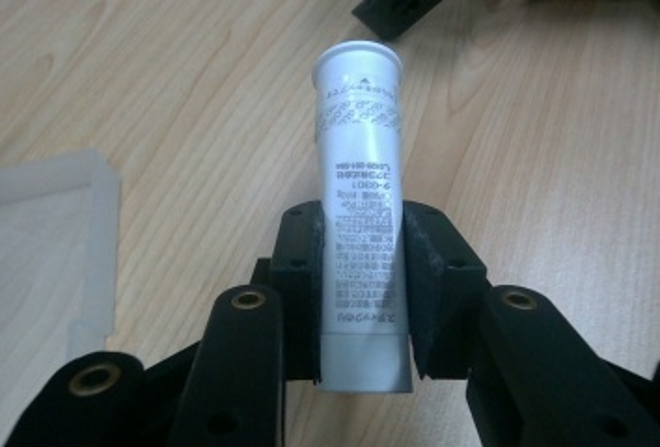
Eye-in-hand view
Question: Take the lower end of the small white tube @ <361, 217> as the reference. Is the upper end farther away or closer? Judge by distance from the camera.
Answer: Farther away.

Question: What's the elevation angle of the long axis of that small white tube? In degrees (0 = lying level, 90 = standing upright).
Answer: 12°.

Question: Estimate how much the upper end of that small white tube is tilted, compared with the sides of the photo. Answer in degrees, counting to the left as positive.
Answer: 2

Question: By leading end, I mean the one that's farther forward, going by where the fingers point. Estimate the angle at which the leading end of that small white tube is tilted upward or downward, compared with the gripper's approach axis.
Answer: 55° up.

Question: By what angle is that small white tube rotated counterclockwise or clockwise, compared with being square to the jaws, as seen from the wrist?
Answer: 1° CCW.

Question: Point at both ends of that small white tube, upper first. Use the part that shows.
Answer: <355, 41> and <366, 392>

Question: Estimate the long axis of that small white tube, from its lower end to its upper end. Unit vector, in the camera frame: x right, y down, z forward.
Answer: [-0.01, -0.96, 0.28]

